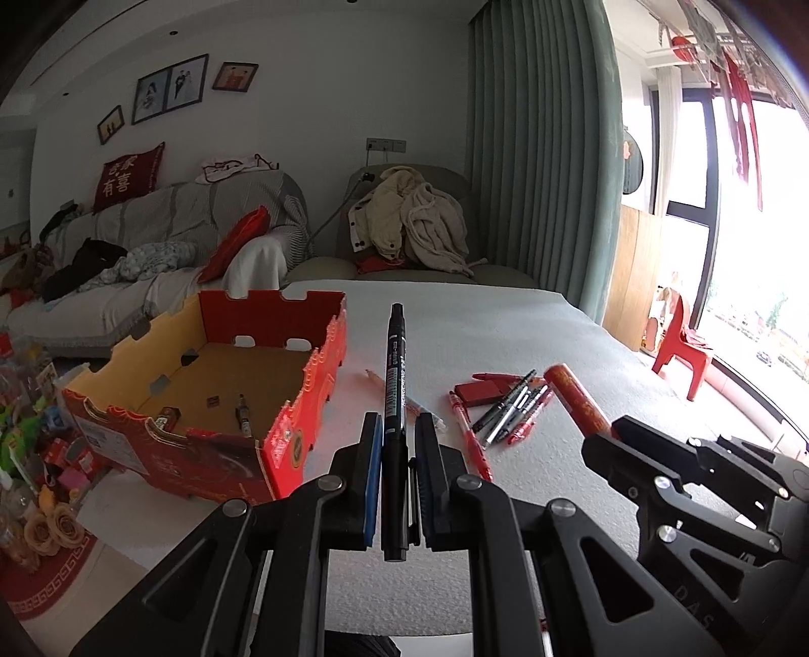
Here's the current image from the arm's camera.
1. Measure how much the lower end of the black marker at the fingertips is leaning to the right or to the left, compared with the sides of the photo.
0 deg.
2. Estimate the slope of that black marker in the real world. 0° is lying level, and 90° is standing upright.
12 deg.
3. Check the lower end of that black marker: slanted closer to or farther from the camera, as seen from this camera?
Closer.
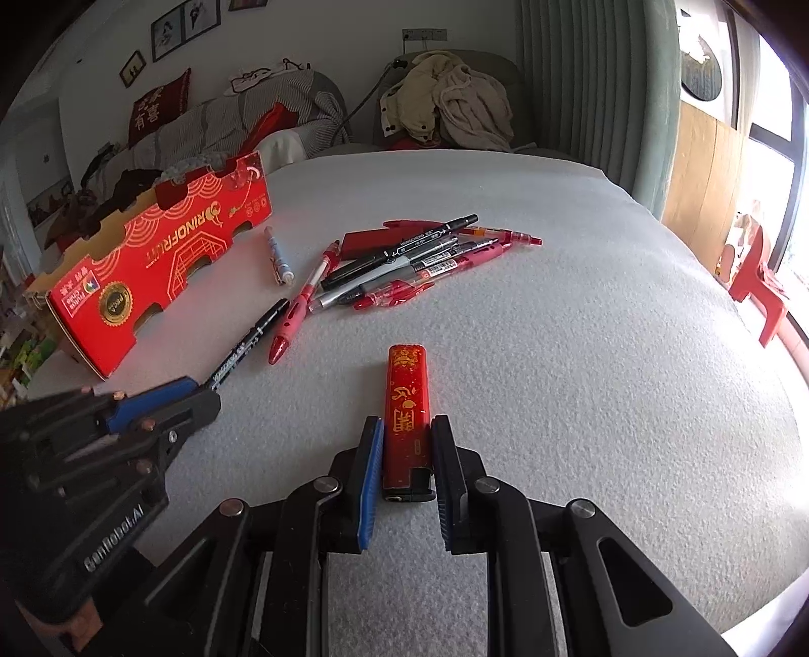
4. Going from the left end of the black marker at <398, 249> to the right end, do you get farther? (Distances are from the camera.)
Yes.
